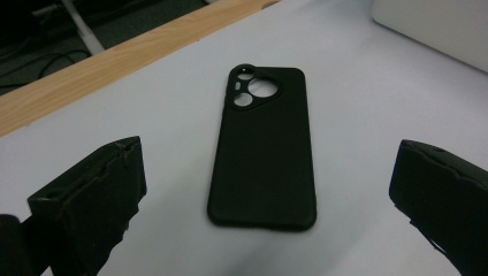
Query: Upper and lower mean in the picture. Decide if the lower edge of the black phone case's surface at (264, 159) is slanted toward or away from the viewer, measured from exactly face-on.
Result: Toward the viewer.
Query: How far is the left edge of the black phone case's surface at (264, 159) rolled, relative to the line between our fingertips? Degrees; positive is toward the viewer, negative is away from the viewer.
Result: -2
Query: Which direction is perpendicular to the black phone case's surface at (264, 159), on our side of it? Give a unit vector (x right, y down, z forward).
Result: x=-0.03, y=-0.56, z=-0.83
